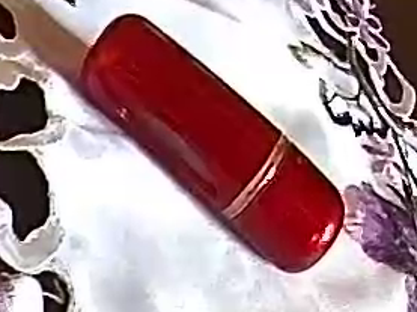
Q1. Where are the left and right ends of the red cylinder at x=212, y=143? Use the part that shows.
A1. x=90, y=45 and x=326, y=250

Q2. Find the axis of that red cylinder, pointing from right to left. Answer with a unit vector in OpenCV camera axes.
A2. [-0.79, -0.62, 0.01]

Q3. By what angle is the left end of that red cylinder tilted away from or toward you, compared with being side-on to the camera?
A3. 1° away from me.

